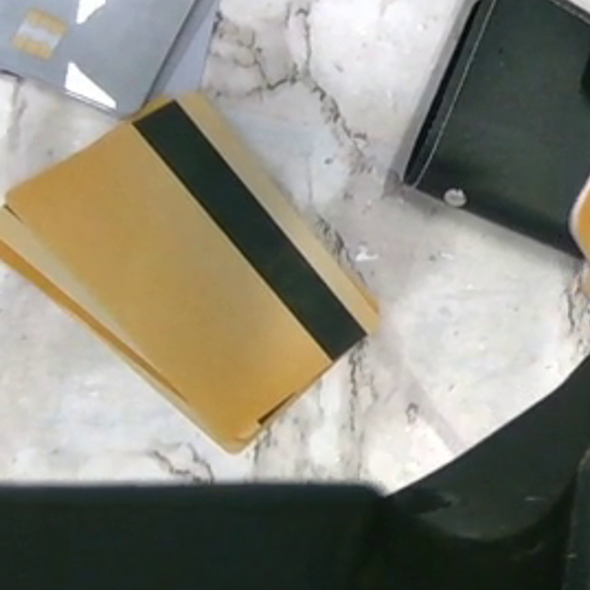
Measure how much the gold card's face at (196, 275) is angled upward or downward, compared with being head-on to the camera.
up by 1 degree
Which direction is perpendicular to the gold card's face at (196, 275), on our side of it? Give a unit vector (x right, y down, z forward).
x=0.11, y=0.00, z=-0.99
